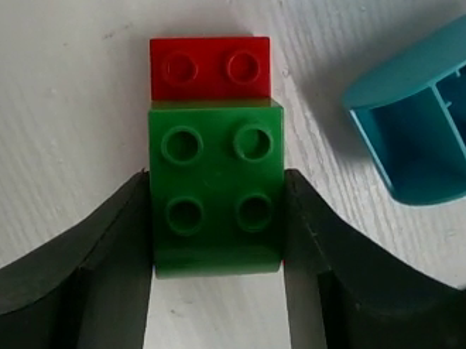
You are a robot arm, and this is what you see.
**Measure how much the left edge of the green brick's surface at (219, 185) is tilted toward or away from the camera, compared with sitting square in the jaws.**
4° toward the camera

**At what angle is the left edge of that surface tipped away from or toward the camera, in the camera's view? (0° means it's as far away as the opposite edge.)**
1° toward the camera

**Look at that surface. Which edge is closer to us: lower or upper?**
the upper edge

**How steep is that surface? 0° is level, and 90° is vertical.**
5°

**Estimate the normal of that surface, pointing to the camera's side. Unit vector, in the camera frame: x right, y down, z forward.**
[0.05, 0.26, -0.97]

